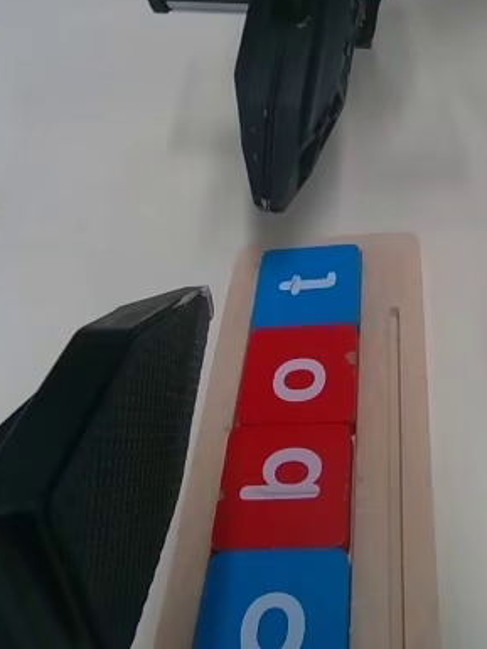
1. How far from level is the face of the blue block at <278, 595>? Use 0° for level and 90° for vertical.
2°
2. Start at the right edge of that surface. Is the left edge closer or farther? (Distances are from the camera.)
farther
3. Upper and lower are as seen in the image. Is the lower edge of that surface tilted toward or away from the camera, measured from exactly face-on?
toward
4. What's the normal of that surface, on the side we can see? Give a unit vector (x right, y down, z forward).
[-0.25, -0.61, -0.75]
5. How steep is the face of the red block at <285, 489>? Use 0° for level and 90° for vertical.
1°
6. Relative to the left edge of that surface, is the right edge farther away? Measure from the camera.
no
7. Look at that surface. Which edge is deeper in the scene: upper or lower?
upper
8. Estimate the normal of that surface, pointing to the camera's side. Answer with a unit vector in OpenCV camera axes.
[-0.26, -0.59, -0.77]
